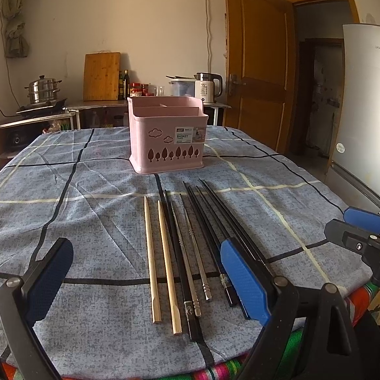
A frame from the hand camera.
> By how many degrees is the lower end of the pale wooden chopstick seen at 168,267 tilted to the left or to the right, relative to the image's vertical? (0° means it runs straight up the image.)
To the right by 8 deg.
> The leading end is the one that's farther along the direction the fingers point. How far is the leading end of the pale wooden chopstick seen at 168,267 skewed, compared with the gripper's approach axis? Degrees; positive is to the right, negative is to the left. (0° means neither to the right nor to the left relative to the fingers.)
-2
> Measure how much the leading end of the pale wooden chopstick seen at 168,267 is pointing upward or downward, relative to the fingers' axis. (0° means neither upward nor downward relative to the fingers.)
Upward by 14 deg.
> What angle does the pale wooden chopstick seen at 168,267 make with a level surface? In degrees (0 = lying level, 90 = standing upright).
1 deg.
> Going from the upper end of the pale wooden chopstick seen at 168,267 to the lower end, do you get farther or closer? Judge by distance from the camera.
Closer.
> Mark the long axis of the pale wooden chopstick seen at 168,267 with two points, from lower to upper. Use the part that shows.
177,334 and 159,200
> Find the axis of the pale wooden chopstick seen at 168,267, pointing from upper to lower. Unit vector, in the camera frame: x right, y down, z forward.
[0.21, 0.51, -0.83]
